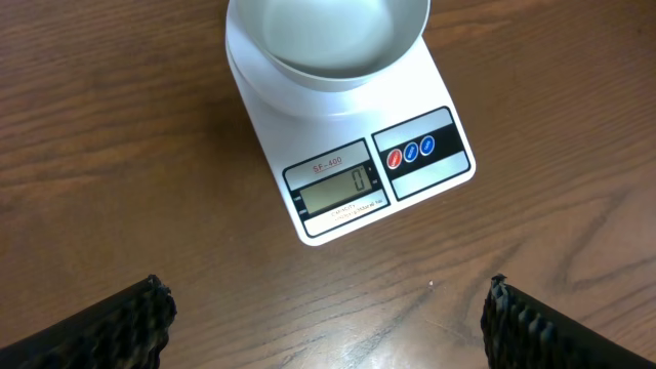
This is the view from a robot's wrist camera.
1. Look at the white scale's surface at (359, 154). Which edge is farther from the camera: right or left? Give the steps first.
Normal (right, down, forward): [0.12, -0.04, -0.99]
Result: Right.
